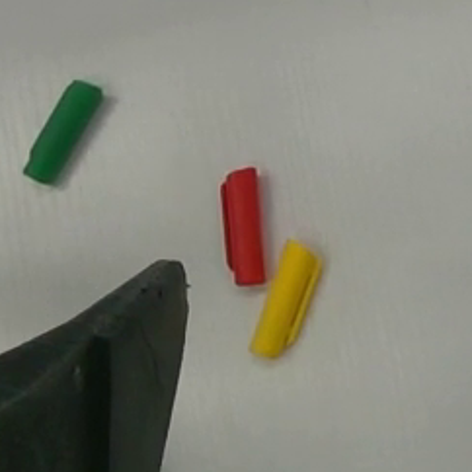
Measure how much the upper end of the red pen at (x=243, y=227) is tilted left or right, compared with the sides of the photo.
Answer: left by 5°
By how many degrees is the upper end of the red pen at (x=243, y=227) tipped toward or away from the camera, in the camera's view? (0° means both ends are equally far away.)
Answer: away by 6°
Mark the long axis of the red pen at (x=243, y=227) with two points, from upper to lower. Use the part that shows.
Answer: (x=237, y=169) and (x=248, y=286)
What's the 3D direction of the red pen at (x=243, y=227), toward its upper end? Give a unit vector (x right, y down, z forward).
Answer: [-0.09, -0.99, 0.09]
